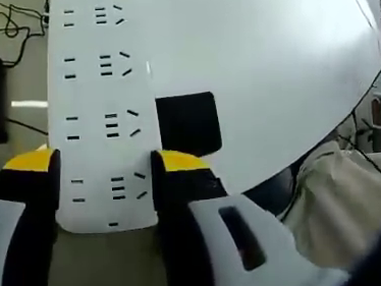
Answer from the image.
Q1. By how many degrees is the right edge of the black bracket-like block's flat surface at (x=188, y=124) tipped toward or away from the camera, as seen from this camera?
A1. 28° away from the camera.

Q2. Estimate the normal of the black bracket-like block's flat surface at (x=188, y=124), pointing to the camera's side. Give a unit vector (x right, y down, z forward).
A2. [0.48, -0.05, -0.88]

